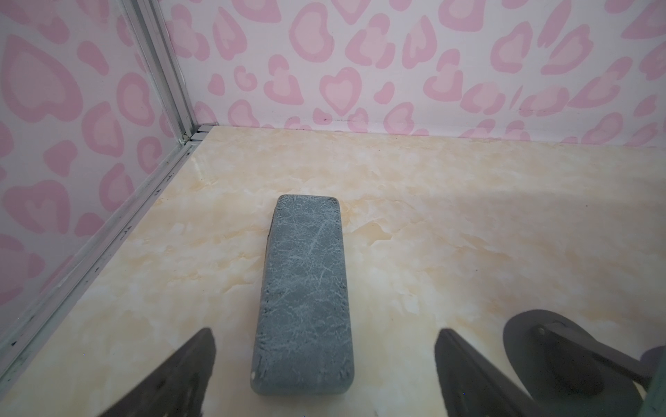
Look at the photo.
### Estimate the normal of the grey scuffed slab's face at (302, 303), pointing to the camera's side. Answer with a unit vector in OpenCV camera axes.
(0.15, -0.70, -0.70)

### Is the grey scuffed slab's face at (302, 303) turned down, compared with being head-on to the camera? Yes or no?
no

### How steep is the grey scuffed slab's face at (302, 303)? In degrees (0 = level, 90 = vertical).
6 deg

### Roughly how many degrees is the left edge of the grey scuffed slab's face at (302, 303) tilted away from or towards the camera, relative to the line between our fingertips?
7 deg towards

